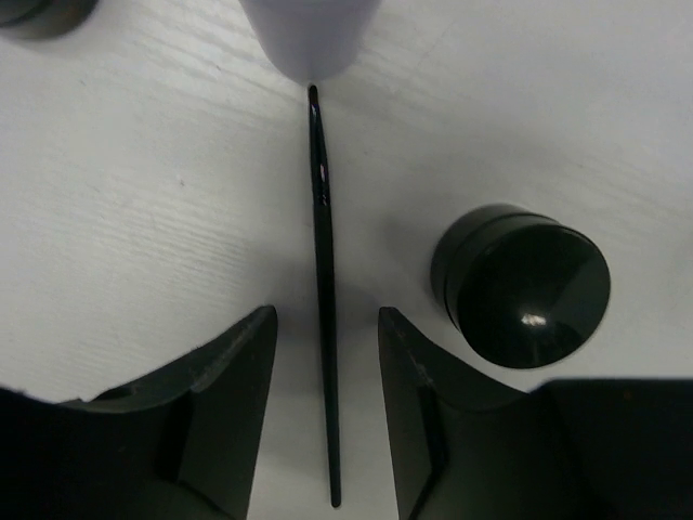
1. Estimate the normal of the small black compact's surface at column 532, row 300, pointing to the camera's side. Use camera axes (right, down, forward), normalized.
x=0.07, y=0.28, z=-0.96
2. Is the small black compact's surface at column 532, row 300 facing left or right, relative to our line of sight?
right
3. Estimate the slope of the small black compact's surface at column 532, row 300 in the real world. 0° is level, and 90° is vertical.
0°
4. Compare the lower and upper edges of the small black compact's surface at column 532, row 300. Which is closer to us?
the upper edge
